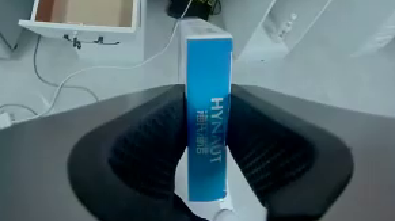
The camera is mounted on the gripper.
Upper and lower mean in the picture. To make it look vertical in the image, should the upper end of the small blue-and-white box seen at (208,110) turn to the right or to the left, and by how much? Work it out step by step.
Ends: upper (209,26); lower (206,203)
Result: Turn it 1 degree left
